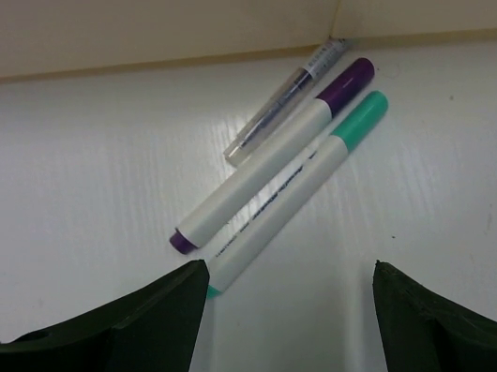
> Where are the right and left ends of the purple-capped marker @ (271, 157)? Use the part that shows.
(371, 63) and (176, 248)
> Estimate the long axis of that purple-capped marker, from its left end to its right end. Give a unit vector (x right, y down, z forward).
x=0.72, y=-0.69, z=0.05
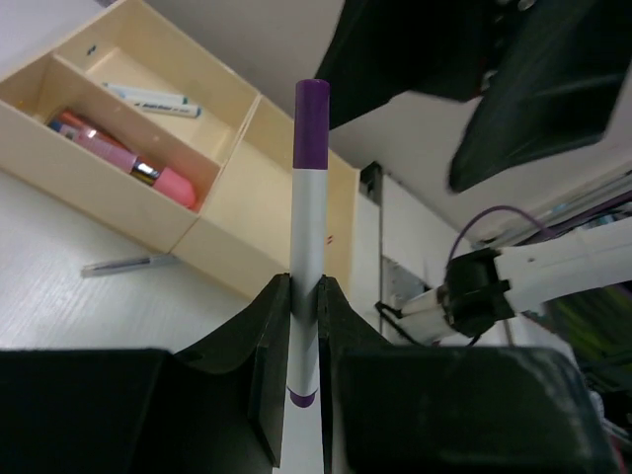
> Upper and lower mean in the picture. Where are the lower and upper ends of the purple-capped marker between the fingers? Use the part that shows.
(298, 407) and (317, 79)
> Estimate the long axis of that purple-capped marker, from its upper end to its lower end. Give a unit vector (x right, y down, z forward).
x=-0.06, y=0.99, z=0.15
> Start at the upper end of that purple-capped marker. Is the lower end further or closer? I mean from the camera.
Further.
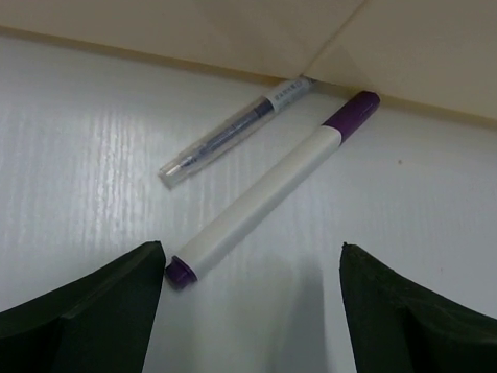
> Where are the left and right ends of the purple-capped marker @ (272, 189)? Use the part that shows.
(171, 283) and (375, 93)
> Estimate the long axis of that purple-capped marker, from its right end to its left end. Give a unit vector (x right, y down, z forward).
x=-0.70, y=0.64, z=-0.32
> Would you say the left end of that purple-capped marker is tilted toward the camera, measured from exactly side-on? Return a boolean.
True
